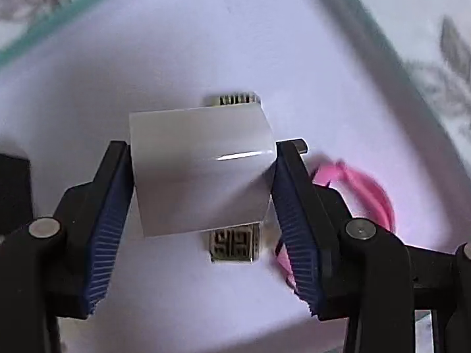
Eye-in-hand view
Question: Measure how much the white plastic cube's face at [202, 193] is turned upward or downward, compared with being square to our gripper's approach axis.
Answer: 13 degrees down

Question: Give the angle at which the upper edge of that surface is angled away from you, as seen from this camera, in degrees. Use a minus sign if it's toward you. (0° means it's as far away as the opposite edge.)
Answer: -49

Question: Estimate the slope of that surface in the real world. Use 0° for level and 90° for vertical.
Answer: 57 degrees

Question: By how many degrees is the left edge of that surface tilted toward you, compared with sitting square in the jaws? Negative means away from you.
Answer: 4

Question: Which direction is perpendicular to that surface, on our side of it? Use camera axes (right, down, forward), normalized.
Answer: (0.14, 0.72, -0.68)

